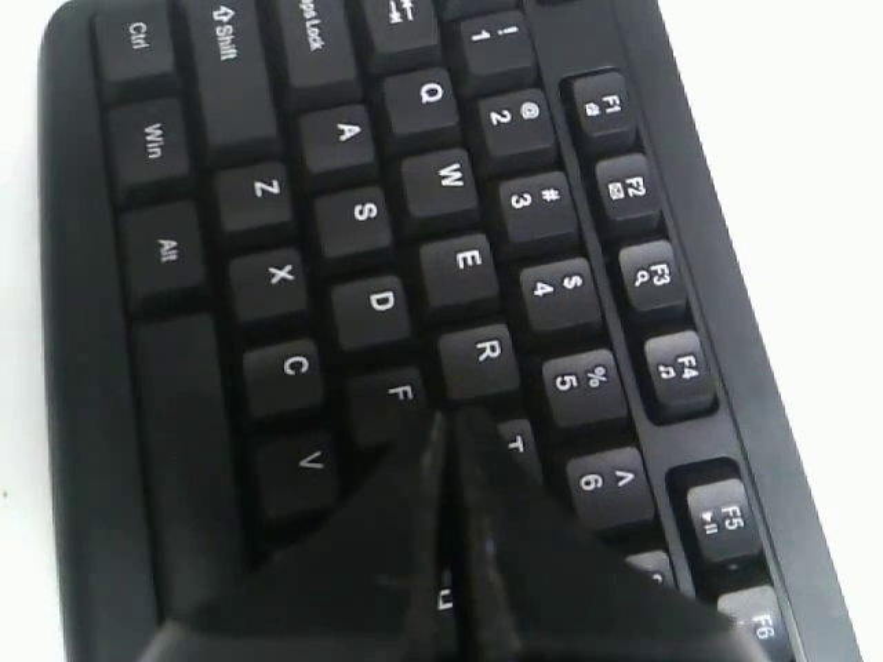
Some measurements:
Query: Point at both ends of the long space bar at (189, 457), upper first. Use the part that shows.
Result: (172, 318) and (207, 606)
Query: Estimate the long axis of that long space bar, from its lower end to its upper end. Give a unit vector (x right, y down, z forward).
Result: [-0.20, -0.97, 0.17]
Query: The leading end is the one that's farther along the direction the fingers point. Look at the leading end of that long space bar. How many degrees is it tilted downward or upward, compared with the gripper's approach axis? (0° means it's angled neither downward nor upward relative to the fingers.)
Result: upward by 57 degrees
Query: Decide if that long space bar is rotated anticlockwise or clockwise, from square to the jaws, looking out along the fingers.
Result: anticlockwise
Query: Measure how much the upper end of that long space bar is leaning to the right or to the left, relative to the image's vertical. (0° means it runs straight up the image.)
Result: to the left by 7 degrees
